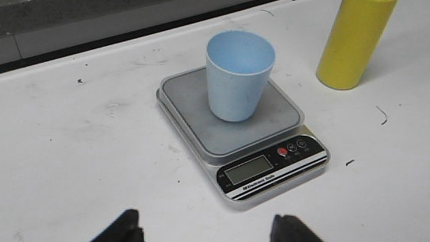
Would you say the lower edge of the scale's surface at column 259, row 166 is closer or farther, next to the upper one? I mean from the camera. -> closer
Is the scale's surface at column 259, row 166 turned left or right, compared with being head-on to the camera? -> right
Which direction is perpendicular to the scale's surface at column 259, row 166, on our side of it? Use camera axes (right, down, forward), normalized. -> [0.14, -0.62, -0.77]
